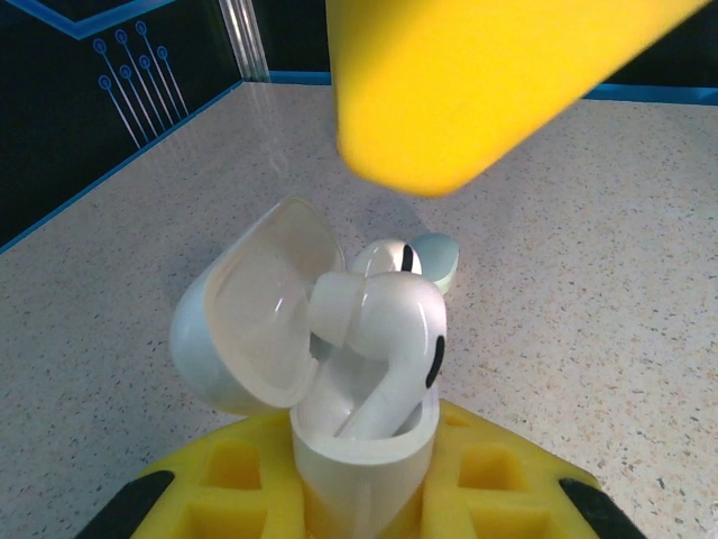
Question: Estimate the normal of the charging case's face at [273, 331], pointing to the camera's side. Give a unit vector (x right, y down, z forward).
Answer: (0.78, -0.53, -0.32)

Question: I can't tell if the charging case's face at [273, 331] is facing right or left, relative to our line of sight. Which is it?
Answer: right

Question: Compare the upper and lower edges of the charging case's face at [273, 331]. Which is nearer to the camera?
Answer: lower

